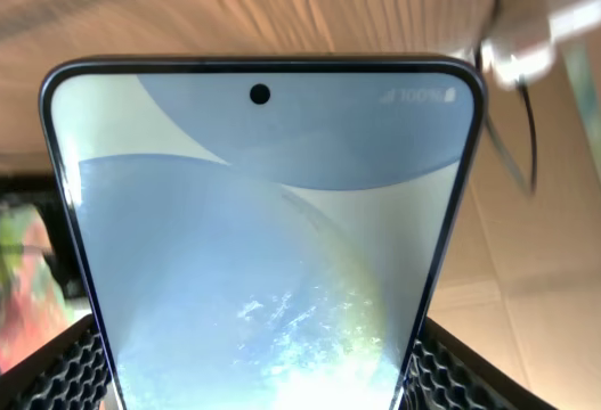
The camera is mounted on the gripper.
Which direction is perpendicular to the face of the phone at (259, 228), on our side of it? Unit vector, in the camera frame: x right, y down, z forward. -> (0.11, 0.44, -0.89)
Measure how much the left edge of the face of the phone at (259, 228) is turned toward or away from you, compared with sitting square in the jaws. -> 1° away.
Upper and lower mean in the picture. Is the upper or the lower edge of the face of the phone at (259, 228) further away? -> Lower.
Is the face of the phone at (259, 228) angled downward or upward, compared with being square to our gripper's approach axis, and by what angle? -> 0°.
